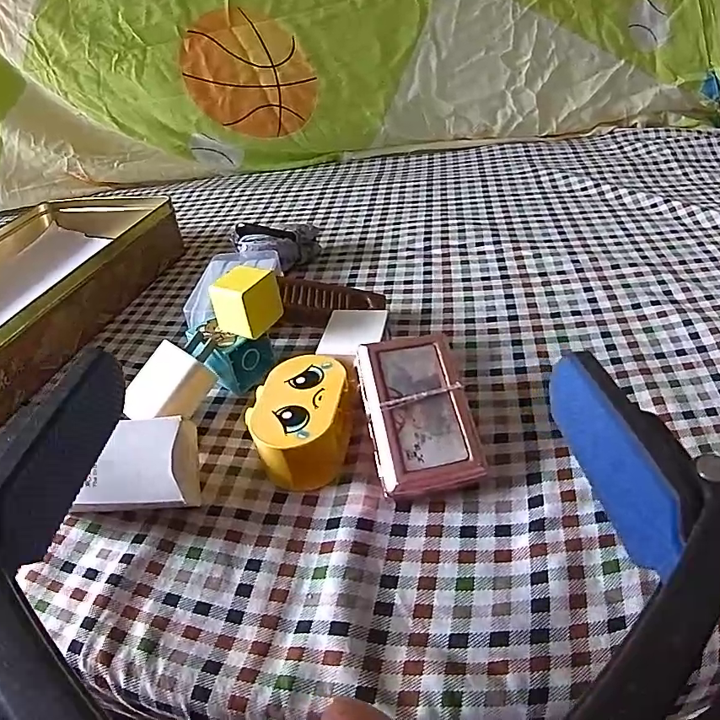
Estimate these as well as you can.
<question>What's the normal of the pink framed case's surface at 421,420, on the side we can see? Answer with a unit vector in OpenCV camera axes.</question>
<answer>(0.01, -0.51, -0.86)</answer>
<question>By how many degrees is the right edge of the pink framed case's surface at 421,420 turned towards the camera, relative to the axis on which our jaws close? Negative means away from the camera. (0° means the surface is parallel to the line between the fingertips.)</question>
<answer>2</answer>
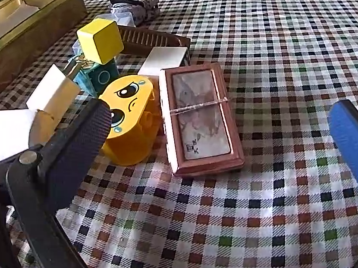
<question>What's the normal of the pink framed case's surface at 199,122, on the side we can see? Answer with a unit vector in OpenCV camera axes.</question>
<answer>(-0.08, -0.31, -0.95)</answer>
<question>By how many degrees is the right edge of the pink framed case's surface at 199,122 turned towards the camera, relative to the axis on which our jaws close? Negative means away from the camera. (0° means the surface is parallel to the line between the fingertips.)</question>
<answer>-3</answer>
